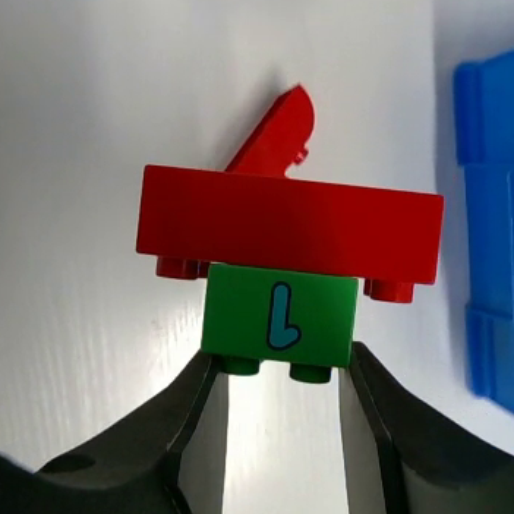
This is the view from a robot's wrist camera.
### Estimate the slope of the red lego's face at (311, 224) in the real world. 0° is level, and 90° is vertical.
18°

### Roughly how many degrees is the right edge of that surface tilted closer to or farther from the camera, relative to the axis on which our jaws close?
0°

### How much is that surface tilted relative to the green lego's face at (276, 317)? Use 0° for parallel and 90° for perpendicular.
2°

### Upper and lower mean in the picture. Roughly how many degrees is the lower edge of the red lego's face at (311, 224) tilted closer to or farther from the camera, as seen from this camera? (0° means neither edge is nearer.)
Closer by 4°

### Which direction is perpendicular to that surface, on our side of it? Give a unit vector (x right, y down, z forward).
x=-0.06, y=-0.01, z=-1.00

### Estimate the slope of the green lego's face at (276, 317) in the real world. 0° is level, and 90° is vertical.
17°

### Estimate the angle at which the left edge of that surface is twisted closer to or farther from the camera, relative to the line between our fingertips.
0°

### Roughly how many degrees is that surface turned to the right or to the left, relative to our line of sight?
Left by 1°

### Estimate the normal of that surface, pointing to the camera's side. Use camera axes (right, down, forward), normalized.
x=-0.05, y=0.02, z=-1.00

